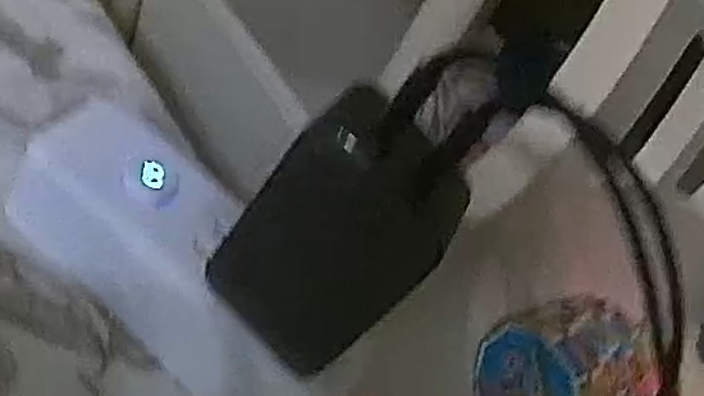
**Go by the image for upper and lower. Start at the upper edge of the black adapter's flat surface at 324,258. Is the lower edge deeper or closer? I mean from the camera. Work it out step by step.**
Normal (right, down, forward): (-0.34, 0.41, -0.85)
Result: deeper

